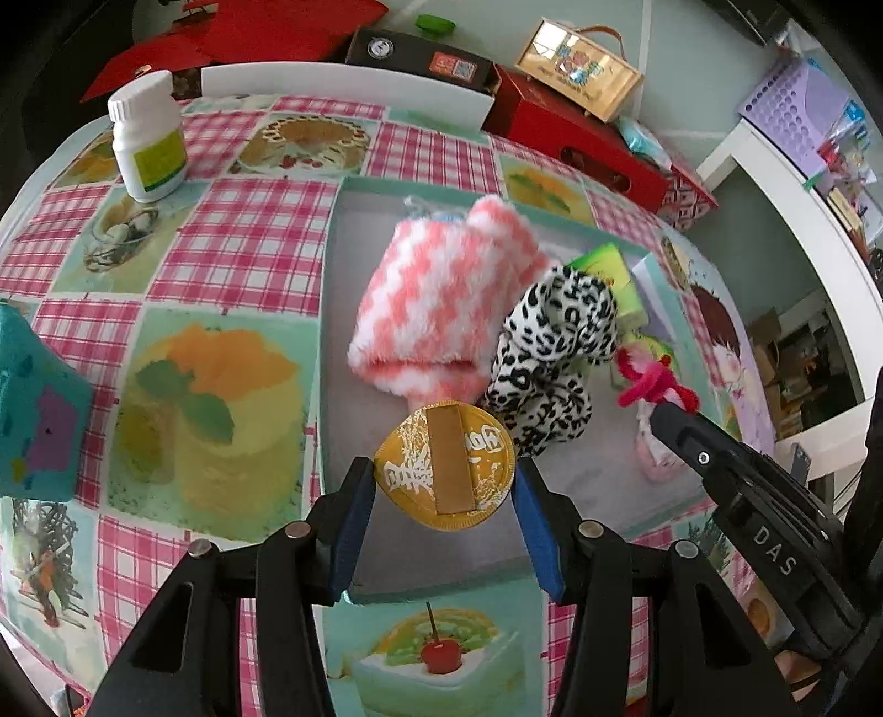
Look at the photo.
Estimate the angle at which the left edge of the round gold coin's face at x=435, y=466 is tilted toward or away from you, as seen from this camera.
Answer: 7° away
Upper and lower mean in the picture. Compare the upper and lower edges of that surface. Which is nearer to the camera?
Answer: lower
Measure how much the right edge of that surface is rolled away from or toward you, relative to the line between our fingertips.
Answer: 7° toward
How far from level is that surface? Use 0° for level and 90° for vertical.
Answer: 23°
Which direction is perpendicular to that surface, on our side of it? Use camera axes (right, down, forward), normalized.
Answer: (-0.10, -0.52, -0.85)
